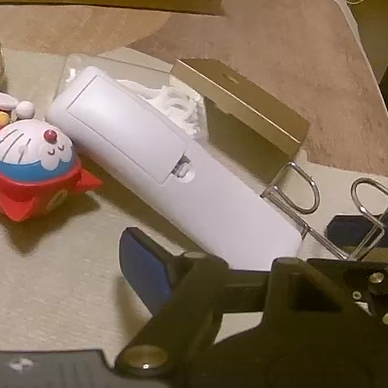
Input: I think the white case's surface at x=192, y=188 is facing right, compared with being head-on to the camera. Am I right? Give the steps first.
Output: Normal (right, down, forward): (0.27, 0.03, -0.96)
Result: Yes.
